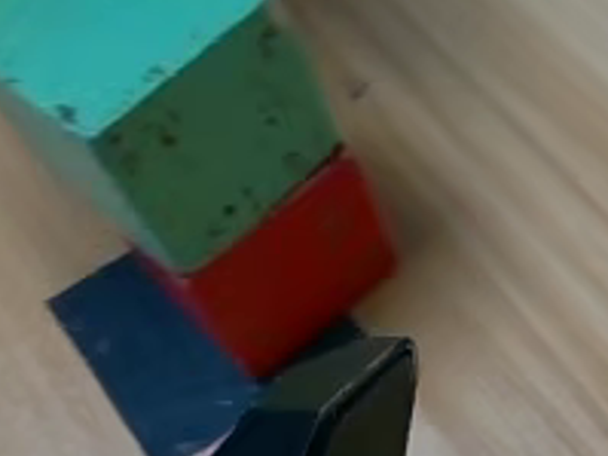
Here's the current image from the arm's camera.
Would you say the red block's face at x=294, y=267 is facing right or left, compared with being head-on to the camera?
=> Right
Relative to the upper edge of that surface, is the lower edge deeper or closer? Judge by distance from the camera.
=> Deeper
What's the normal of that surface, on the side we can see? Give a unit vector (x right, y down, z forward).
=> (0.59, 0.54, -0.61)
